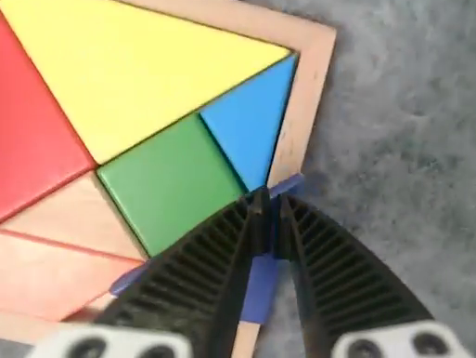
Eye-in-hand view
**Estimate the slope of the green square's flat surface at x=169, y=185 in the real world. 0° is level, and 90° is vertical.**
3°

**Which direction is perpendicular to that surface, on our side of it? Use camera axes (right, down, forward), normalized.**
x=-0.06, y=0.20, z=-0.98

